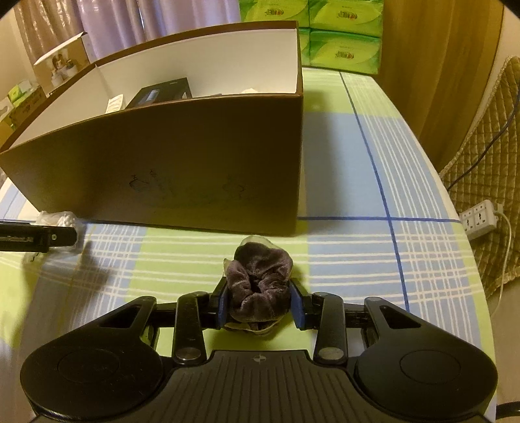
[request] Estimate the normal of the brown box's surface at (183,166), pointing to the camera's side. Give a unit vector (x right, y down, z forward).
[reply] (-0.12, 0.81, -0.57)
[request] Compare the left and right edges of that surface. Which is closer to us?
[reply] Right.
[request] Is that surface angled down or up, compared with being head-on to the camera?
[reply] Down.
